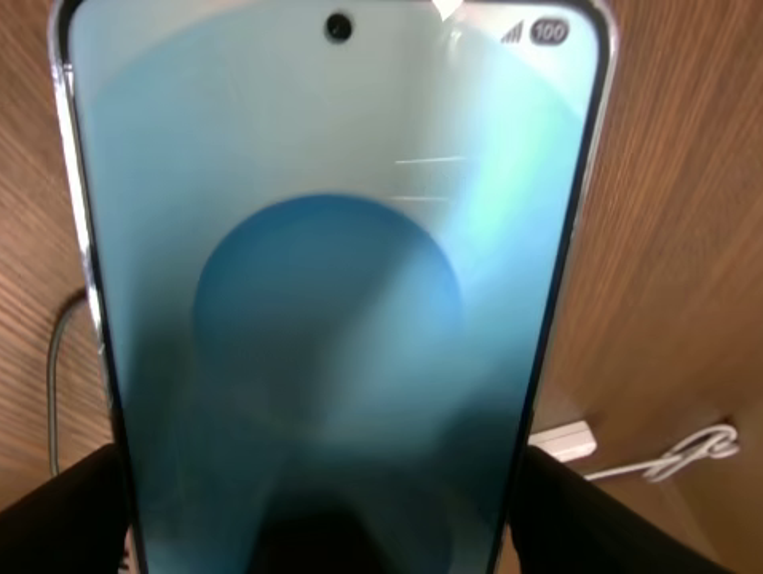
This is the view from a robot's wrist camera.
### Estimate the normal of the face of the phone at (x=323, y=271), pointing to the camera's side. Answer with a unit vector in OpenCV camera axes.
x=0.08, y=0.40, z=-0.91

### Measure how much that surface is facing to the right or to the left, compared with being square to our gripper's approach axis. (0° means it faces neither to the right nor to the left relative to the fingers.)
0°.

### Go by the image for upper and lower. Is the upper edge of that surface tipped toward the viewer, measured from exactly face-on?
Yes.

